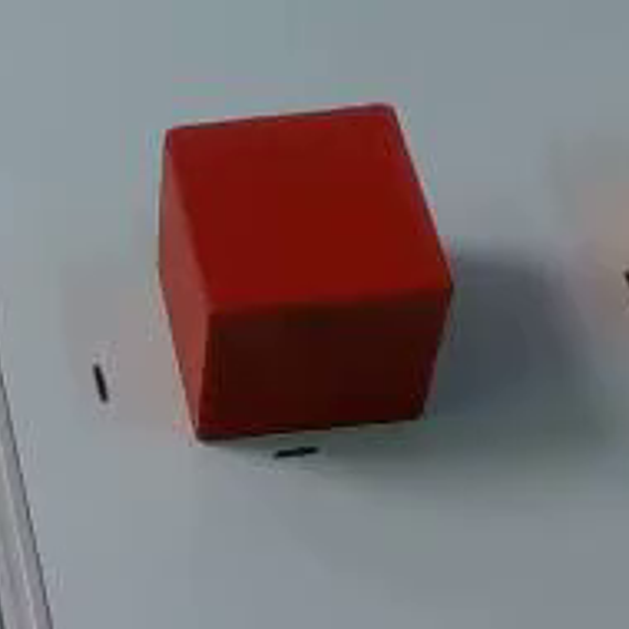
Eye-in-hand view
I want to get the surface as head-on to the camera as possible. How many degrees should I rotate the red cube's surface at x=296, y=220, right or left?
turn it 4° left
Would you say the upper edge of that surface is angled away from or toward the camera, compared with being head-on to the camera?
away from the camera
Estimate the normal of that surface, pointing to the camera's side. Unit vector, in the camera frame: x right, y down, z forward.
x=0.07, y=-0.60, z=-0.80
